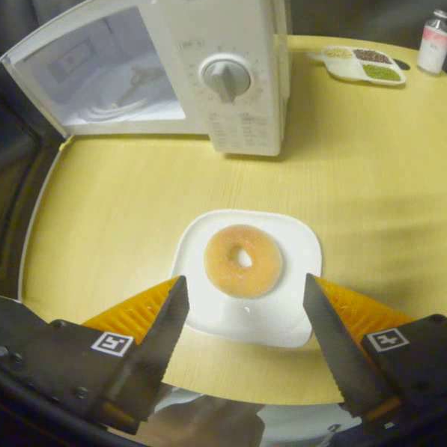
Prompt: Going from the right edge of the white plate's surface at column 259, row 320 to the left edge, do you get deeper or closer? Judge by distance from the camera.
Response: Deeper

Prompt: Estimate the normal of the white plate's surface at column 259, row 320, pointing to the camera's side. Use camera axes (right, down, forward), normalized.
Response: x=-0.30, y=-0.30, z=-0.90

